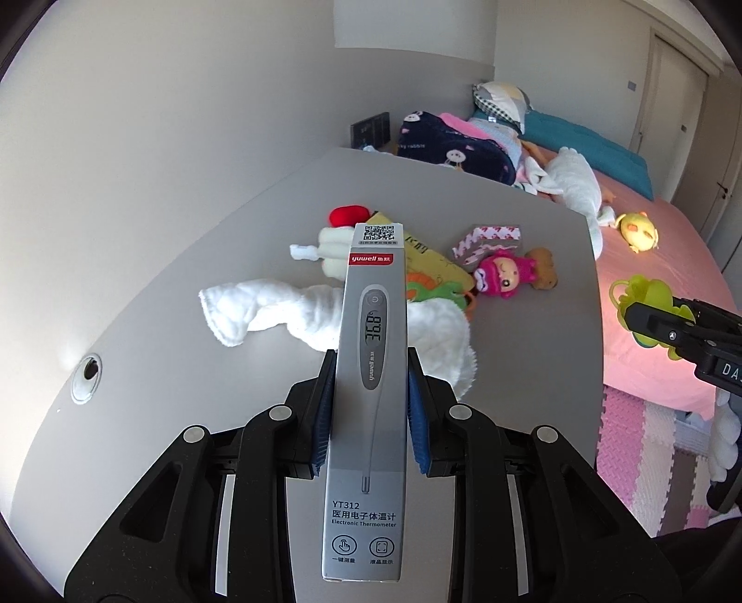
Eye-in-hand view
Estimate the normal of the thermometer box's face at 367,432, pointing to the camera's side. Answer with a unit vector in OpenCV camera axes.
x=-0.07, y=-0.55, z=-0.83
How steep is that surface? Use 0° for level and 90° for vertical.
7 degrees
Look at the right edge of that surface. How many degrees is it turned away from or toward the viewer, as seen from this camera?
toward by 5 degrees
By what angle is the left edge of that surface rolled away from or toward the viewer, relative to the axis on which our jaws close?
away by 5 degrees
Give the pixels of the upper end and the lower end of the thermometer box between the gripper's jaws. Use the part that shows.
379,222 and 359,583
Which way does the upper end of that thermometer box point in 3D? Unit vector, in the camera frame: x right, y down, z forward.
x=0.05, y=-0.84, z=0.54
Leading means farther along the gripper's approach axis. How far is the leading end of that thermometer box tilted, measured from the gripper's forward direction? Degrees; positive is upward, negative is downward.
41
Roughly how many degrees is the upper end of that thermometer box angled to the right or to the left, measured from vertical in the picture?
right by 3 degrees
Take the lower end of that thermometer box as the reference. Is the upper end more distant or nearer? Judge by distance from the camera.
more distant
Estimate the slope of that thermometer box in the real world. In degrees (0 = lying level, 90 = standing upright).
7 degrees
